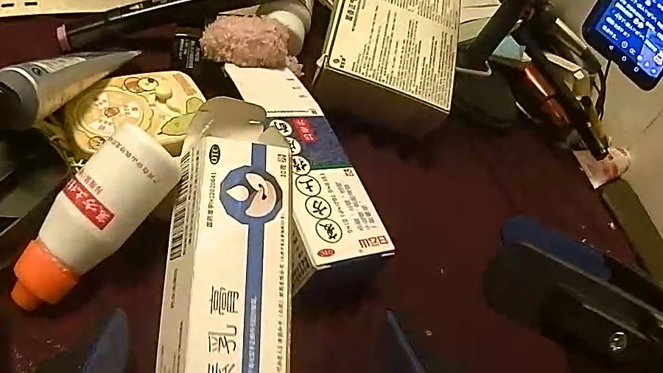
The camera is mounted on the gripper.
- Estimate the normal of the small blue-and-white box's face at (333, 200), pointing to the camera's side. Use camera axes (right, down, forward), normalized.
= (0.40, -0.61, -0.69)
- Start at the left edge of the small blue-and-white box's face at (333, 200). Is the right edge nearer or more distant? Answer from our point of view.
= more distant
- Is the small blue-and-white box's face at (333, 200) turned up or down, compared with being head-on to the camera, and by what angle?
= 40° up
